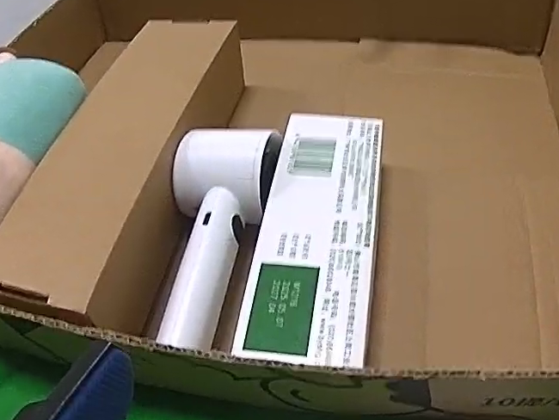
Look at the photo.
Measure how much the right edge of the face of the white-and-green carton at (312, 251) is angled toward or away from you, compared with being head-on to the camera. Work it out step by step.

Normal (right, down, forward): x=-0.08, y=-0.65, z=-0.75
Result: 3° toward

